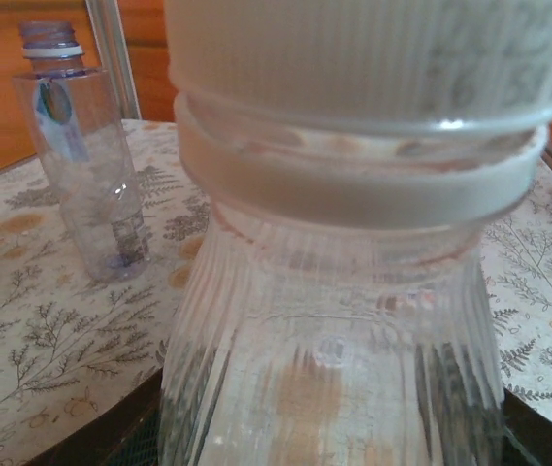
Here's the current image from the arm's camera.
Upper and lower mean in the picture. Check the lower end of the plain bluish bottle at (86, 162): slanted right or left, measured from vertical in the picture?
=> right
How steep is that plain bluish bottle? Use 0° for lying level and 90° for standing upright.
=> 85 deg
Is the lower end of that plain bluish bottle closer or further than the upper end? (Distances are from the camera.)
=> further
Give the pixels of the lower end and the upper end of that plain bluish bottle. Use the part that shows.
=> (126, 279) and (38, 21)
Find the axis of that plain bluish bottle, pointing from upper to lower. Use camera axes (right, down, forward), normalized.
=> x=0.09, y=0.87, z=0.48
